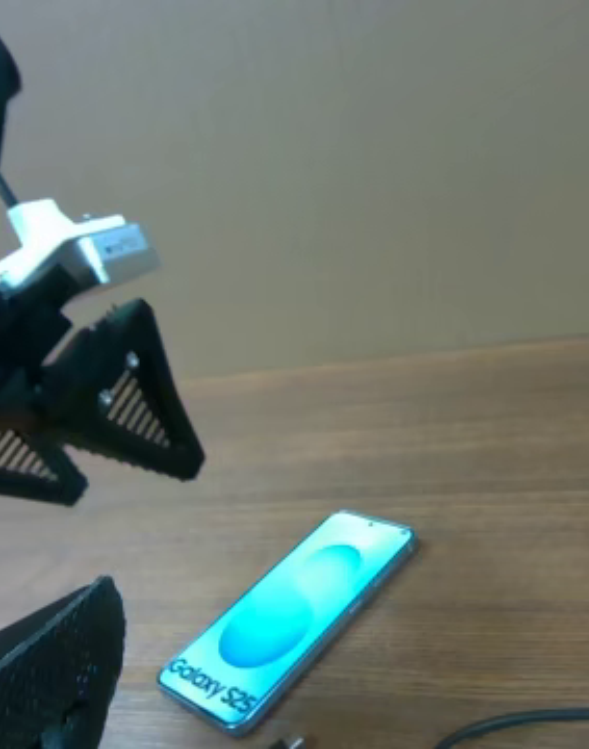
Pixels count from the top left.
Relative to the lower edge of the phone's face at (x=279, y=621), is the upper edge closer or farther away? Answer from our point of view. farther away
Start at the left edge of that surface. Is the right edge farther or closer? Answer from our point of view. closer
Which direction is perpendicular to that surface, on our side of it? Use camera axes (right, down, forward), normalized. (-0.29, -0.89, -0.36)
